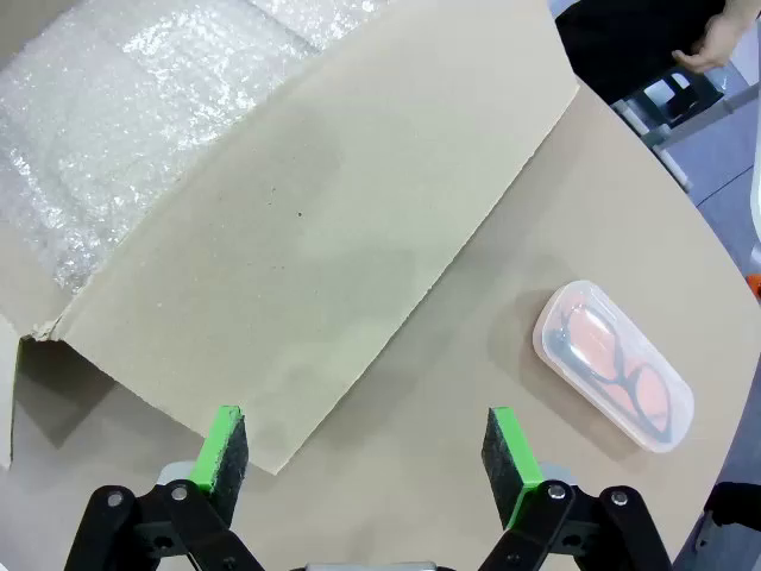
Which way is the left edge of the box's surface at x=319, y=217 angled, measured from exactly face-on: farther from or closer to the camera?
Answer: closer
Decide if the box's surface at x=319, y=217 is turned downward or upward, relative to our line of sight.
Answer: down
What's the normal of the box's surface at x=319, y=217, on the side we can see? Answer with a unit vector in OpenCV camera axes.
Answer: x=0.59, y=0.29, z=-0.76
